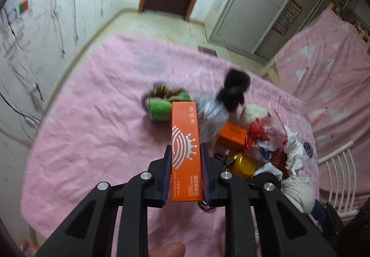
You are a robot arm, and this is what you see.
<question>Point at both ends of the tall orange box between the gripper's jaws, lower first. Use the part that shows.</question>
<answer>188,201 and 183,101</answer>
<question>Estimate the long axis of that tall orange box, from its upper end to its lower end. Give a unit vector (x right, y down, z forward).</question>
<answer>[0.04, 0.90, -0.44]</answer>
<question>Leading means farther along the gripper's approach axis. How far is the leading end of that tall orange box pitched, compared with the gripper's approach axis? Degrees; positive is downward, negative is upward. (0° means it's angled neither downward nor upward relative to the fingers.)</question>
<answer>-43</answer>
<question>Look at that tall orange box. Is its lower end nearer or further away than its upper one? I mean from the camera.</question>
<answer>nearer</answer>
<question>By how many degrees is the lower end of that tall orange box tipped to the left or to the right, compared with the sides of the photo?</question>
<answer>3° right</answer>
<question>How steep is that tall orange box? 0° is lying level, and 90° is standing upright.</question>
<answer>1°</answer>
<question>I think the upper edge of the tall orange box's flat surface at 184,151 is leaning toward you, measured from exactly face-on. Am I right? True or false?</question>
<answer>false</answer>
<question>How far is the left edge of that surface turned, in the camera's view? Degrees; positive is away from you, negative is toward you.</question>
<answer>-1</answer>
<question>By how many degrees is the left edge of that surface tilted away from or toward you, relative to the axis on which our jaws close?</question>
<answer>1° toward</answer>
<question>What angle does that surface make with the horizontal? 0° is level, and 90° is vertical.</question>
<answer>15°</answer>
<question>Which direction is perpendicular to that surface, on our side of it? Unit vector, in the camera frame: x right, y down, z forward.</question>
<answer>[0.03, -0.44, -0.90]</answer>
